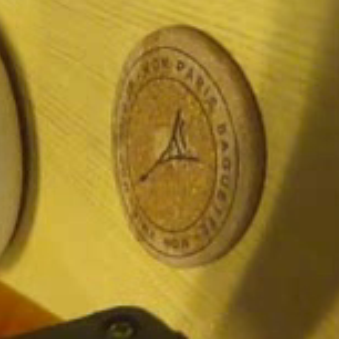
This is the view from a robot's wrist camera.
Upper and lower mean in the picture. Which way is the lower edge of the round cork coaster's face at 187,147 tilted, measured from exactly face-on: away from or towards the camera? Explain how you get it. Normal (right, down, forward): (-0.87, 0.17, -0.46)
Result: away
